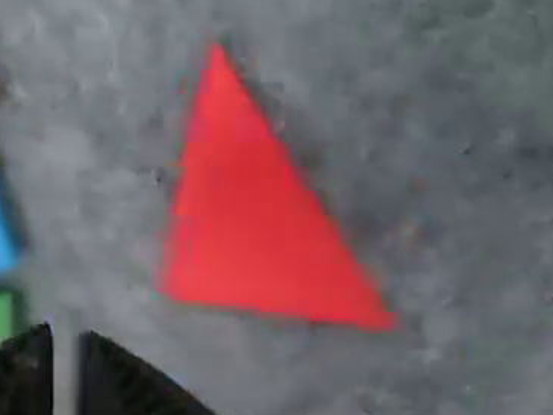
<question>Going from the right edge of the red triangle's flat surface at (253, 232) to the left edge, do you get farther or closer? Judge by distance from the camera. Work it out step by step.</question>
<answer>Normal (right, down, forward): (0.33, 0.20, -0.92)
Result: Closer</answer>
